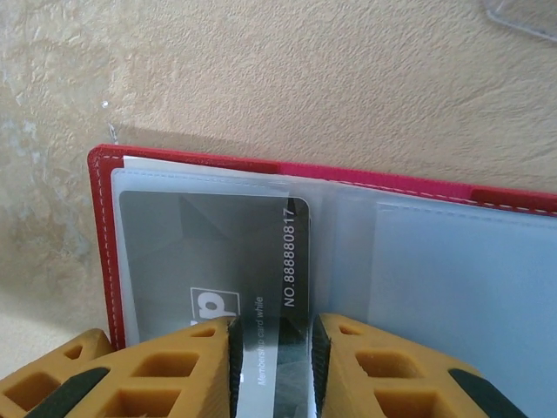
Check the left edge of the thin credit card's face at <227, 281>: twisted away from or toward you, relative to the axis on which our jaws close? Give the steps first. Normal (right, down, forward): [-0.24, 0.30, -0.92]
Line between the fingertips: [1.00, 0.00, -0.01]
Result: away from me
